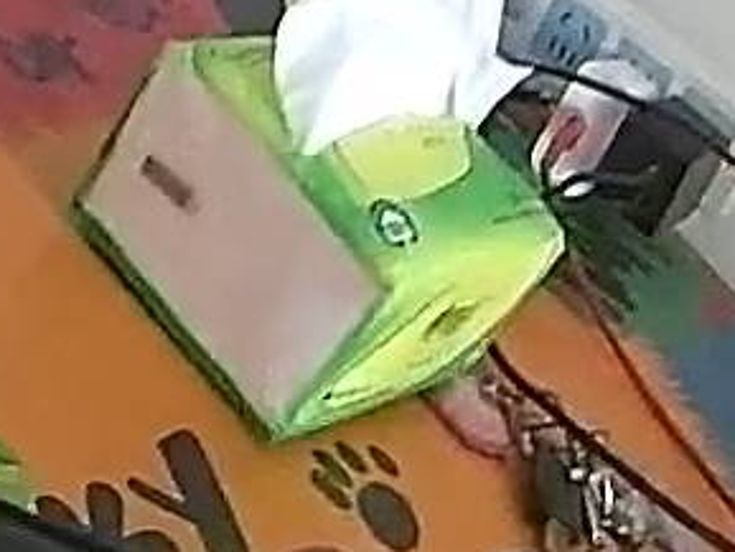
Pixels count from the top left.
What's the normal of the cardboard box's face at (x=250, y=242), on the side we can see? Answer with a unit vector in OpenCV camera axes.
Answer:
(-0.46, 0.09, -0.88)
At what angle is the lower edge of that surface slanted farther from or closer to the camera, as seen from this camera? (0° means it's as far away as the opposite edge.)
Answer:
farther by 5°
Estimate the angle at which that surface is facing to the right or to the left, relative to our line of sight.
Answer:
left by 31°
